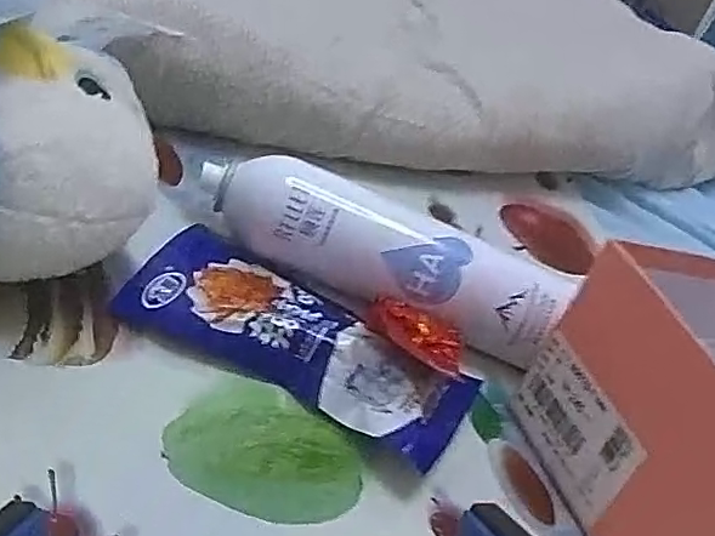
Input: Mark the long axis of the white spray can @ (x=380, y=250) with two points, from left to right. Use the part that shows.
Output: (x=195, y=176) and (x=562, y=327)
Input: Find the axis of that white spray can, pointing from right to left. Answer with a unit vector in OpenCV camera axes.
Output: x=-0.92, y=-0.38, z=-0.10
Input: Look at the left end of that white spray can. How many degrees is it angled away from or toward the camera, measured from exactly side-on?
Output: toward by 7 degrees
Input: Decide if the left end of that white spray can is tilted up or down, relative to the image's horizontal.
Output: up
